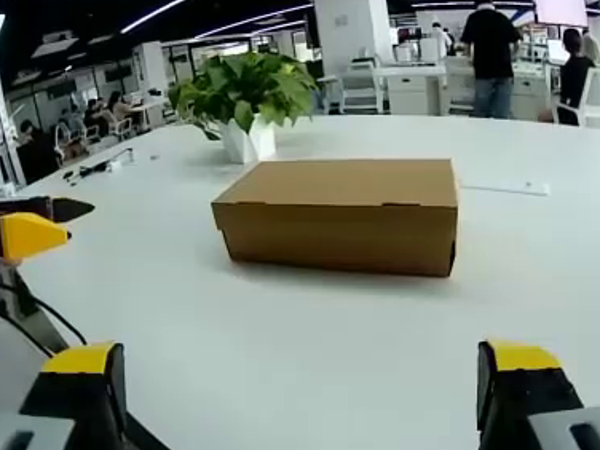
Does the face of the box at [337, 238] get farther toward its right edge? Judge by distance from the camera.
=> nope
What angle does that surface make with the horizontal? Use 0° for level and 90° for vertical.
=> 88 degrees
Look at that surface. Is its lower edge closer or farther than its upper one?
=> farther
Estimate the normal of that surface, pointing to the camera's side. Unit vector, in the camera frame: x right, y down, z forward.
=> (-0.34, 0.52, -0.78)
